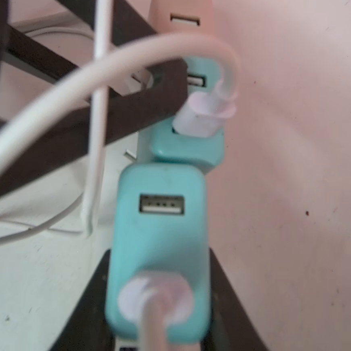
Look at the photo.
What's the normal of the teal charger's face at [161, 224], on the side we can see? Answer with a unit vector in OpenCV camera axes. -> x=0.10, y=-0.25, z=-0.96
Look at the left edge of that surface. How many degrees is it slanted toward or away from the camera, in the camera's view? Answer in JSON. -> {"direction": "toward", "degrees": 3}
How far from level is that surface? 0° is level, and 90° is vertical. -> 1°
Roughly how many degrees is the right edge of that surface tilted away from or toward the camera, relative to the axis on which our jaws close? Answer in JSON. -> {"direction": "away", "degrees": 3}
